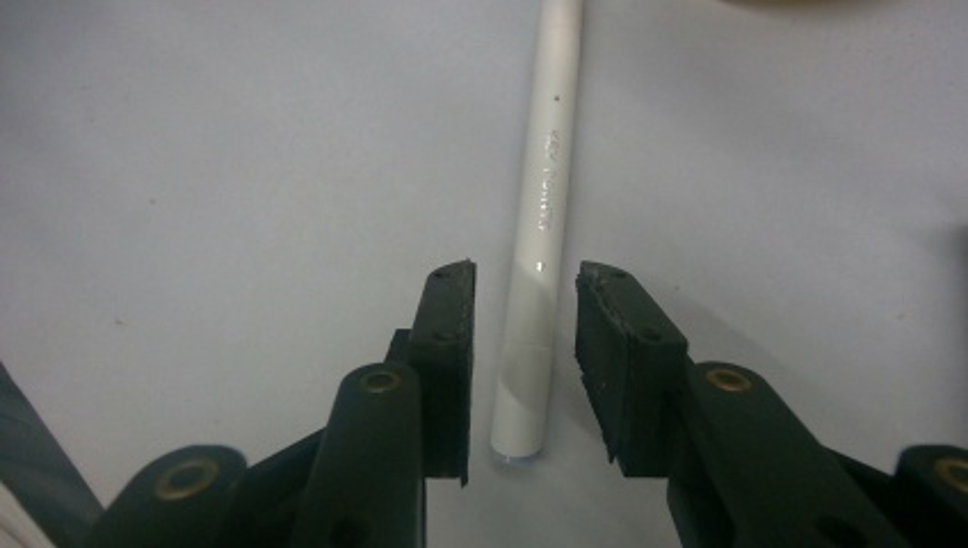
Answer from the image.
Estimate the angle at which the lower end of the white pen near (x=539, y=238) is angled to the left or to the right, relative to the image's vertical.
To the left by 6 degrees

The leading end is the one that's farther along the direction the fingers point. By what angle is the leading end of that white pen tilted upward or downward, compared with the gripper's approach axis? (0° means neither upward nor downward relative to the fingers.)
Upward by 61 degrees

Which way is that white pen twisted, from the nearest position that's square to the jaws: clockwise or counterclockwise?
Clockwise

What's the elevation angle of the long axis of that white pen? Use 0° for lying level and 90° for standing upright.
1 degree

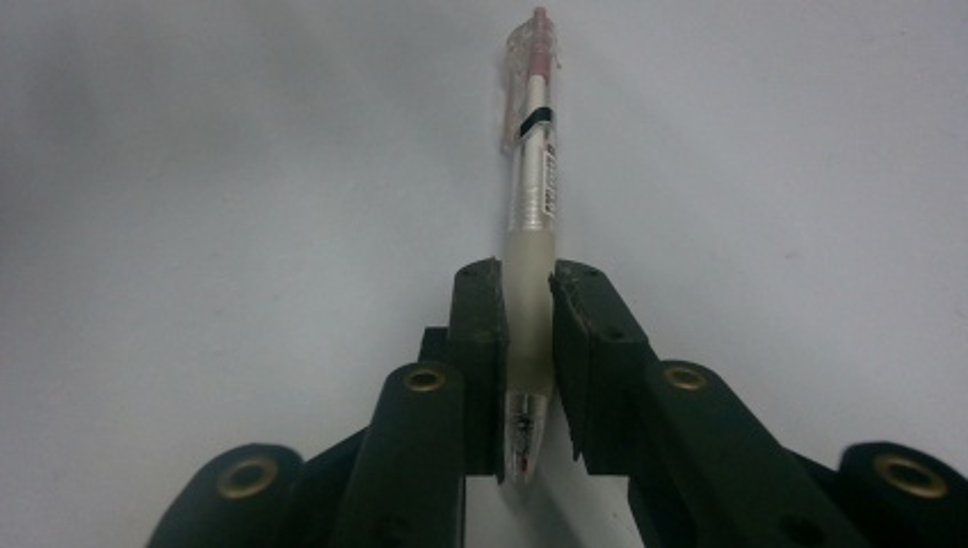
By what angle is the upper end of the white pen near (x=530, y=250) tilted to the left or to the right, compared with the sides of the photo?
To the right by 1 degree

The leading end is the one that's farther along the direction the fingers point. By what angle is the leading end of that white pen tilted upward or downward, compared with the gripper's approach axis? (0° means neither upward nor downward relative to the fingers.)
Upward by 45 degrees

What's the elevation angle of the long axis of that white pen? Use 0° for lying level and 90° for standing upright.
2 degrees

